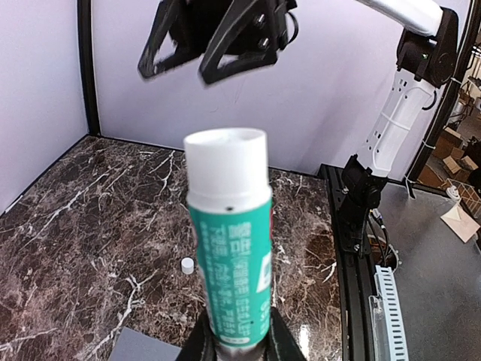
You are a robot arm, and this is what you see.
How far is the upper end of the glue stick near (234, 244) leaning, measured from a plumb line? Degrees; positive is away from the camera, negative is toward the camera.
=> 16
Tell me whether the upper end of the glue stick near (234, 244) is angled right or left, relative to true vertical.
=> Left.
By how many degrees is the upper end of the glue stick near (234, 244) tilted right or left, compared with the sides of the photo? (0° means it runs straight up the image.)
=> Left by 4°.
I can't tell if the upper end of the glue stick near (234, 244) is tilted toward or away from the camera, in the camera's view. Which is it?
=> Toward the camera.
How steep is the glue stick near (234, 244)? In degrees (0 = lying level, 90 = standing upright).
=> 69°.
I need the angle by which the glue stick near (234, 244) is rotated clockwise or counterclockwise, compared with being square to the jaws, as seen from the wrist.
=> Counterclockwise by 2°.
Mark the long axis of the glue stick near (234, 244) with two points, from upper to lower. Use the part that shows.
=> (227, 128) and (241, 359)
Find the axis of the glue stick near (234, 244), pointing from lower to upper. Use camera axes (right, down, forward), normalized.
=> x=-0.04, y=-0.94, z=-0.33
